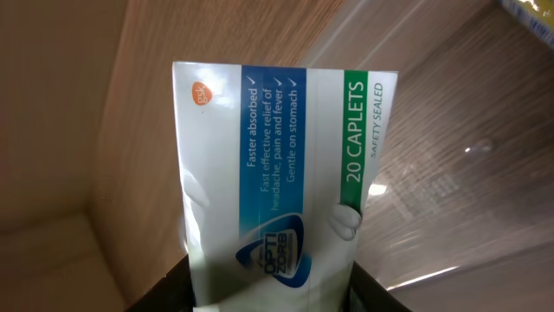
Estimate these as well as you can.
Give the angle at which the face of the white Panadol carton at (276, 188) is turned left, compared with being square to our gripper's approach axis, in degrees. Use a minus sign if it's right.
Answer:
-1
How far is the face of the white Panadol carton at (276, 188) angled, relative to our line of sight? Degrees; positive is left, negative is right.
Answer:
-1
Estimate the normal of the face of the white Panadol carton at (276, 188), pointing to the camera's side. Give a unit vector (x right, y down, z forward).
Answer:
[0.02, 0.07, -1.00]
